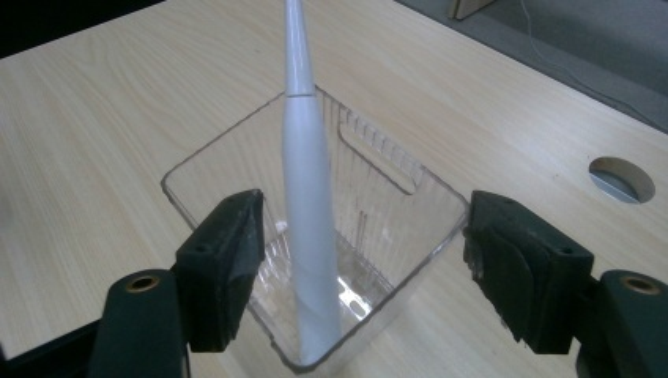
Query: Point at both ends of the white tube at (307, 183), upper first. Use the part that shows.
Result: (293, 0) and (320, 363)
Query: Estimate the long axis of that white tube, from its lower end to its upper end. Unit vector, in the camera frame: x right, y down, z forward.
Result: [-0.07, -0.99, -0.07]
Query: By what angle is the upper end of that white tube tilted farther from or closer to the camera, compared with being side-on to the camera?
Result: 4 degrees closer.
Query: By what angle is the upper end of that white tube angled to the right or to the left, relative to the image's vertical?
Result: 4 degrees left.
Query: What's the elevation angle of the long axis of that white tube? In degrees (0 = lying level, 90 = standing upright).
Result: 39 degrees.
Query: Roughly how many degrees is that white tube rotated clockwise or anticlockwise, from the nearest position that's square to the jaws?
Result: 4 degrees anticlockwise.
